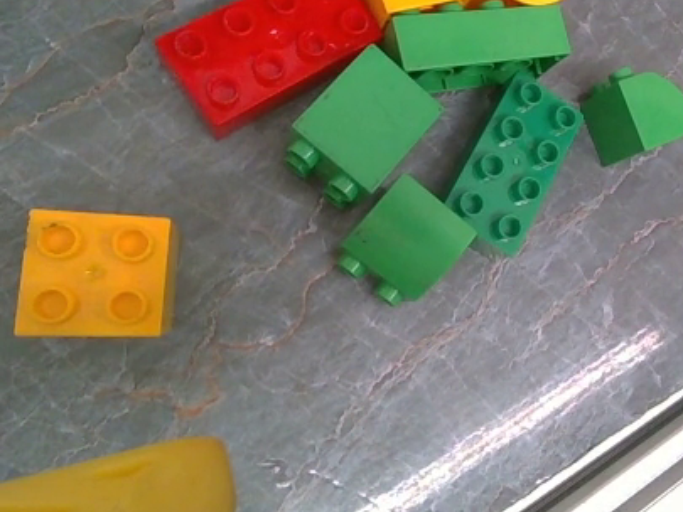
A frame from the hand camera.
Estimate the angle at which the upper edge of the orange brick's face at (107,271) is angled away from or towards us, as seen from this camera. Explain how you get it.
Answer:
Normal (right, down, forward): x=0.14, y=-0.04, z=-0.99
Result: away by 1°
